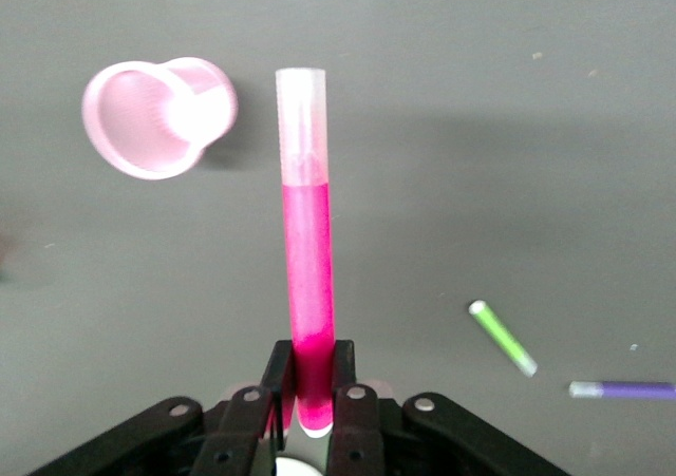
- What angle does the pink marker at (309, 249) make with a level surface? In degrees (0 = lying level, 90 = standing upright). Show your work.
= Ends: upper (301, 68); lower (318, 436)
Axis, lower to upper (right, down, forward): [-0.03, -0.97, -0.24]
Up: [-0.07, 0.46, -0.89]
Result: 13°
